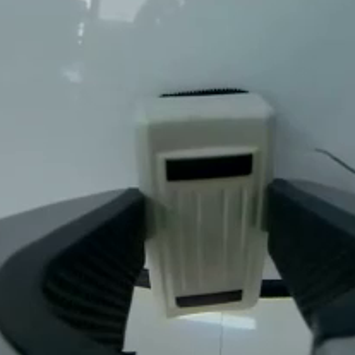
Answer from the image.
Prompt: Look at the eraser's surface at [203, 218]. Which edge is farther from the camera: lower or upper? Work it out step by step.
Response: Normal (right, down, forward): [0.02, 0.50, -0.87]
Result: Lower

